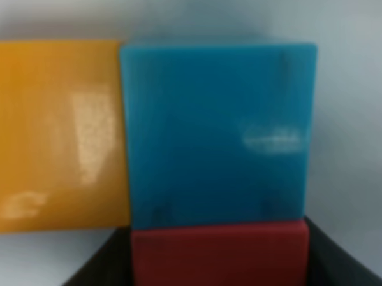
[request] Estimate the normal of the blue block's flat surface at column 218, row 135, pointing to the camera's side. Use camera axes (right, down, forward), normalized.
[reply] x=0.07, y=0.26, z=-0.96
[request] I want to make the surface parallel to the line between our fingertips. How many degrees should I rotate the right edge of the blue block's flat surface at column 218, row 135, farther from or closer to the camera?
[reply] Turn it closer to the camera by 3°.
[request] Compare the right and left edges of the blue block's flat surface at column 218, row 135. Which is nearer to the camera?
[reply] The left edge.
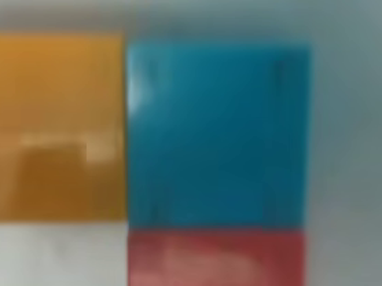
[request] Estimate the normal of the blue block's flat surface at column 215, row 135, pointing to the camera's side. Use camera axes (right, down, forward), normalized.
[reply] x=0.00, y=0.12, z=-0.99
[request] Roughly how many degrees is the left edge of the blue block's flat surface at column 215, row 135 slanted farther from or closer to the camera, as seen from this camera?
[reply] Closer to the camera by 2°.
